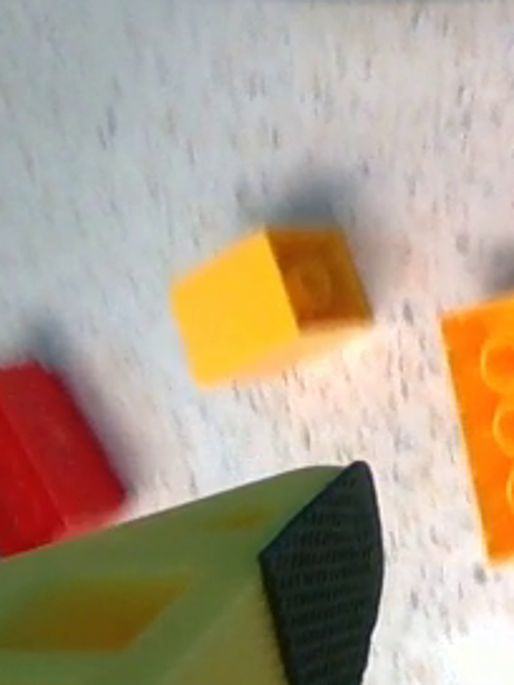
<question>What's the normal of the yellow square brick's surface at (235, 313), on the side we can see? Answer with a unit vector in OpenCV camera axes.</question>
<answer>x=-0.69, y=0.07, z=-0.72</answer>
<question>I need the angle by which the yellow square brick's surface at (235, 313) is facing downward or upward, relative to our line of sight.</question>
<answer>down by 3 deg</answer>
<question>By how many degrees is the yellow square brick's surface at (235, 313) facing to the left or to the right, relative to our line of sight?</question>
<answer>left by 45 deg</answer>
